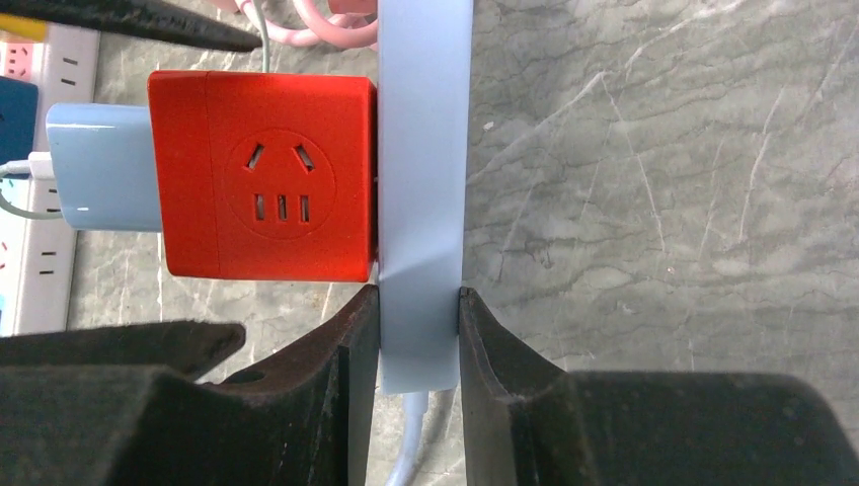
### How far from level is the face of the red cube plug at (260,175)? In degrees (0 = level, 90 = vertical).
31°

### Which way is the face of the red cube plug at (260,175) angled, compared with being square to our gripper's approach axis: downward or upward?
up

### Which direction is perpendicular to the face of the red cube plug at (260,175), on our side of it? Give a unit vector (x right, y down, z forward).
[0.04, 0.26, -0.97]

